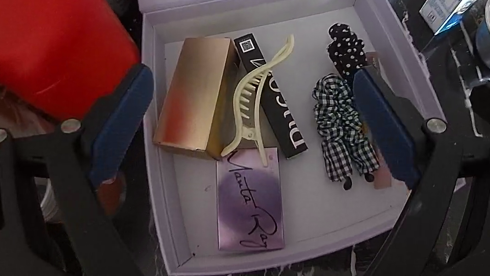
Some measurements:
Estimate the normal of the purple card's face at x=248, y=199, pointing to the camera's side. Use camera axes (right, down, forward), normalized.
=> x=-0.06, y=-0.17, z=-0.98
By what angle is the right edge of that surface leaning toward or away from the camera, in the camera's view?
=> toward by 3 degrees
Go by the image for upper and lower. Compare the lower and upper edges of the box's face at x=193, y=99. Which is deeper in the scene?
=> upper
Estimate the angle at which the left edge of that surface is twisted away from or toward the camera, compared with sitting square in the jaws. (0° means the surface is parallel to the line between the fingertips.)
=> away by 10 degrees
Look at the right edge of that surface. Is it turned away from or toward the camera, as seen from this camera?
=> toward
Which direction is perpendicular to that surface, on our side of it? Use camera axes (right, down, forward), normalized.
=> x=-0.17, y=-0.29, z=-0.94
